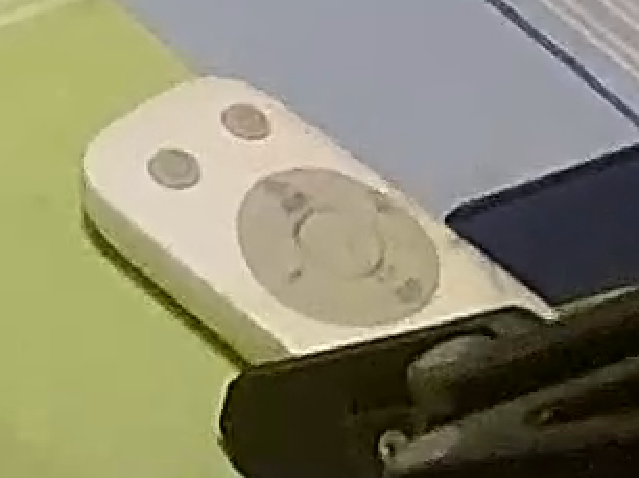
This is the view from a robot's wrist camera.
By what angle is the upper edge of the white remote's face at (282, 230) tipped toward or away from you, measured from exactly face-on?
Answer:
36 degrees away
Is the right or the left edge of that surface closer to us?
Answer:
left
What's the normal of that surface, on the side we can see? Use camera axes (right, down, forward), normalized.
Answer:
[0.14, -0.59, -0.80]
